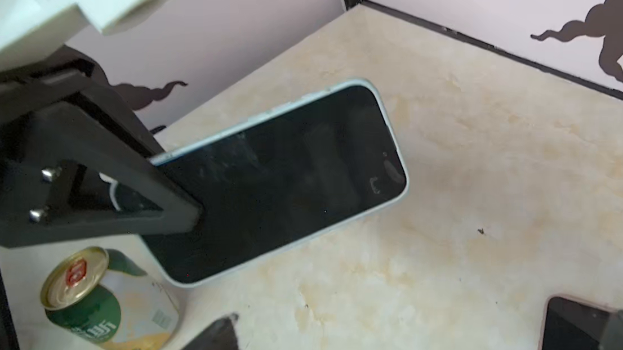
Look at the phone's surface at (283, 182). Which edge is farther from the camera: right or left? The left edge
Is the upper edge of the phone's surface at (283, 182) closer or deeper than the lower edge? Closer
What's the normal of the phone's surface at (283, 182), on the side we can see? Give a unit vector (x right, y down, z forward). (-0.10, 0.43, -0.90)
